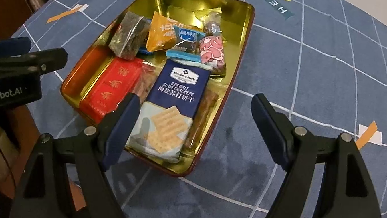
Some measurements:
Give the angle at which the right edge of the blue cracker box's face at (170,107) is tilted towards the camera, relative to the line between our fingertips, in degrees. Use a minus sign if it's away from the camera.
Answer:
-1
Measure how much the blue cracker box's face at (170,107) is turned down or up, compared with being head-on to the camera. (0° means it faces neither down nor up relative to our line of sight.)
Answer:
21 degrees up
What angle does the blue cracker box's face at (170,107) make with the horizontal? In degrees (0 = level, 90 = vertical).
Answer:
3 degrees
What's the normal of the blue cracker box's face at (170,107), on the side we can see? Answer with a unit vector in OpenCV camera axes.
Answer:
[0.02, -0.34, -0.94]
